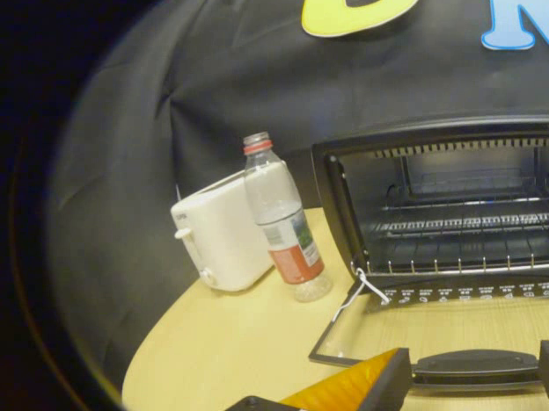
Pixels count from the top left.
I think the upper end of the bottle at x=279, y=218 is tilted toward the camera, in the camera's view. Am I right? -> Yes.
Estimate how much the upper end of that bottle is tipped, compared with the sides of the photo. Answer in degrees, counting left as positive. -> 22
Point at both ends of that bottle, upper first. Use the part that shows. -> x=254, y=134 and x=319, y=297
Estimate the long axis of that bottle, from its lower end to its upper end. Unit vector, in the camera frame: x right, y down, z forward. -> x=-0.34, y=-0.92, z=-0.20
